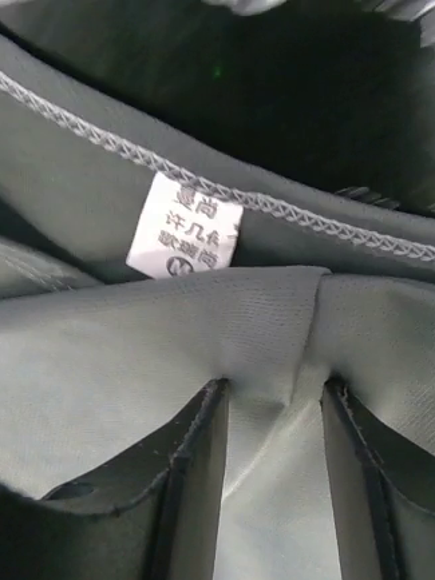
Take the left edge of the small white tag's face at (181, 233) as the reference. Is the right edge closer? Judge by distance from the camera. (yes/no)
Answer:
Yes.
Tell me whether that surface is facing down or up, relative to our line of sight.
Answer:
Down.
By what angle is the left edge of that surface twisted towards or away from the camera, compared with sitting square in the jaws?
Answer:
Away from the camera by 11°.
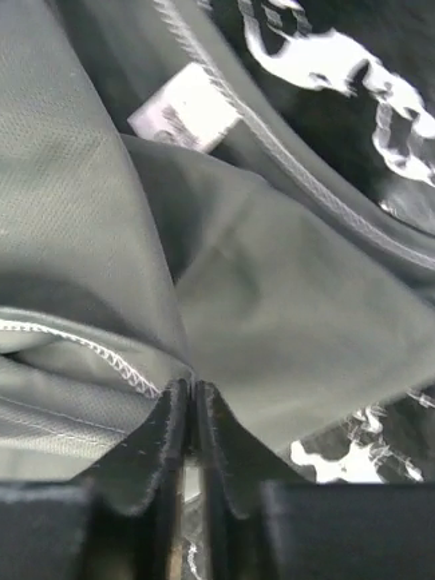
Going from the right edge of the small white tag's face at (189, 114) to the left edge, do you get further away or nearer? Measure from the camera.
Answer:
Further away.
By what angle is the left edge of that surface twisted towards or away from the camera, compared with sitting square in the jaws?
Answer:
Away from the camera by 17°.
